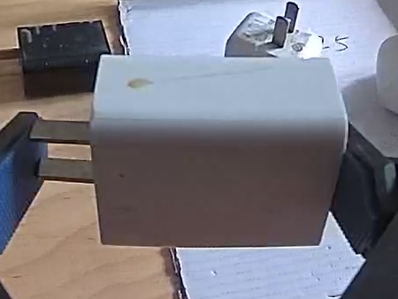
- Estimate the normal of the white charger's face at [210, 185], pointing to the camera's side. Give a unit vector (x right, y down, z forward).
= [-0.01, 0.62, -0.78]
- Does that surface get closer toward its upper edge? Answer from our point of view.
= Yes
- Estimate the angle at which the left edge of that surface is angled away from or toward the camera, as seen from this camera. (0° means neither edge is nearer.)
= 1° toward
